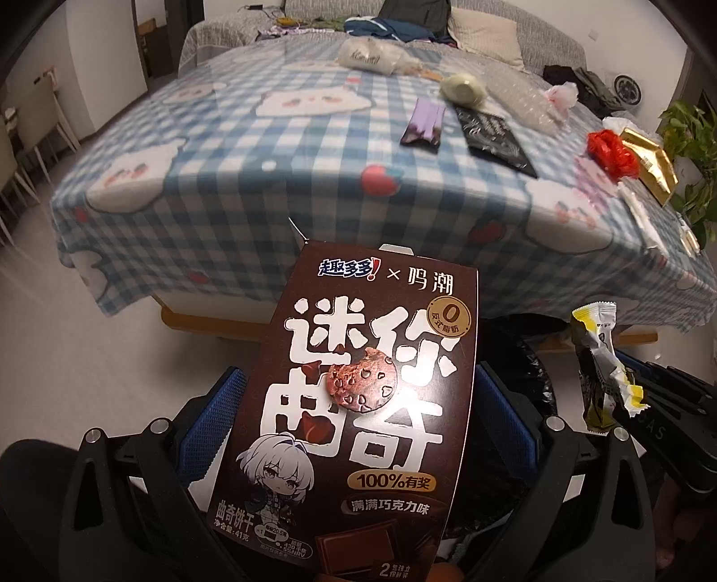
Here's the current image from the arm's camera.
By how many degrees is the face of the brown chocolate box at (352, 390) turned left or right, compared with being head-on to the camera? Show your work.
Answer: Normal (right, down, forward): (-0.01, -0.53, -0.85)
Result: left by 2 degrees
